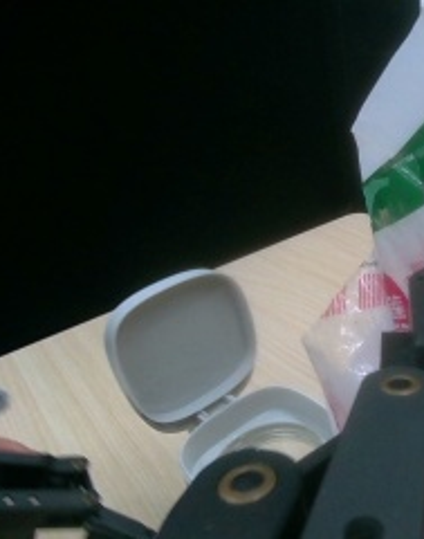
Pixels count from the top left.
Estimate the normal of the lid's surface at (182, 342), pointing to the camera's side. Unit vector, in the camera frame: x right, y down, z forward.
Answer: (0.53, 0.30, -0.80)
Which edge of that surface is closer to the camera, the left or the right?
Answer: The left edge.
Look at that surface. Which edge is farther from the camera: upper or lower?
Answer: The lower edge.
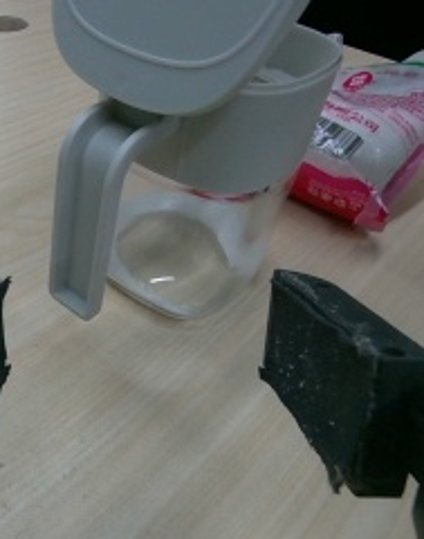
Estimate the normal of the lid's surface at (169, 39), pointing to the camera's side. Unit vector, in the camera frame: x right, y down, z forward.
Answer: (-0.43, 0.40, -0.81)
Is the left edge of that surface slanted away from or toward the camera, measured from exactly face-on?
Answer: Away from the camera.
